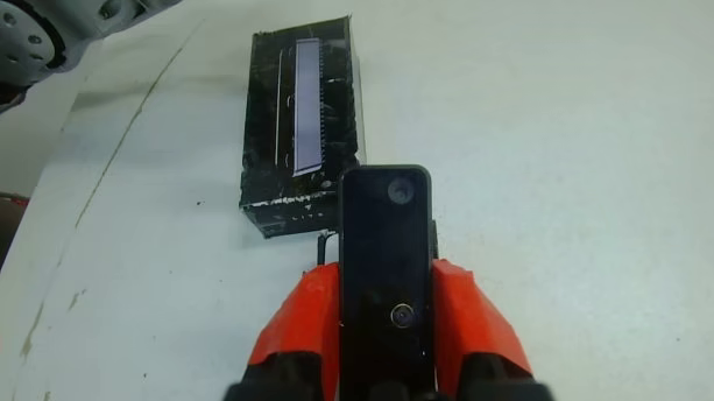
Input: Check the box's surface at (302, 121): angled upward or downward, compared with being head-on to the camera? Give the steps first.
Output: Normal (right, down, forward): [-0.17, -0.57, -0.81]
Result: Up.
